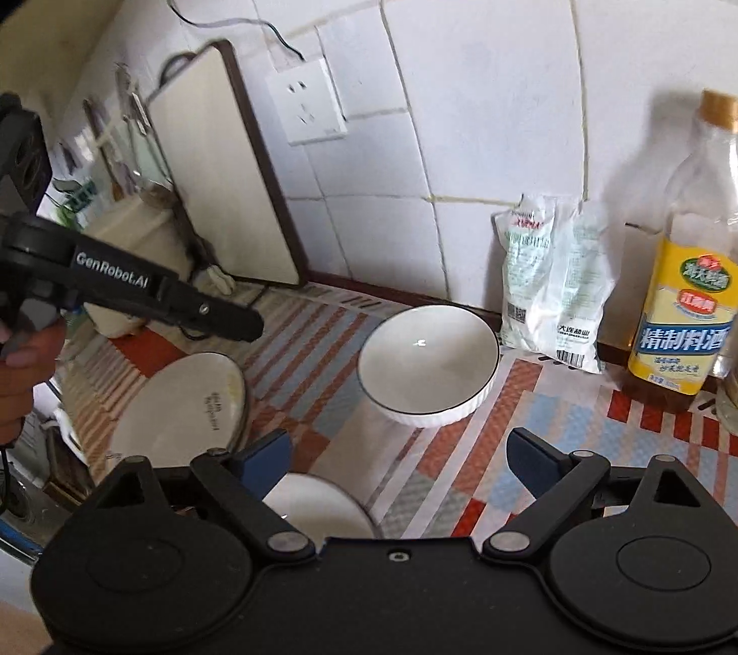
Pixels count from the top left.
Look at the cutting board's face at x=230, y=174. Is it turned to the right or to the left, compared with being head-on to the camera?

Left

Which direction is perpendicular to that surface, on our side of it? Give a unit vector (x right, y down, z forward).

[-0.57, 0.60, -0.57]

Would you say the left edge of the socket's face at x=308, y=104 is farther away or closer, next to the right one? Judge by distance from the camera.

Farther away

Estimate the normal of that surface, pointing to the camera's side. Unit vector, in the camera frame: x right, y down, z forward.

[-0.54, 0.66, -0.52]

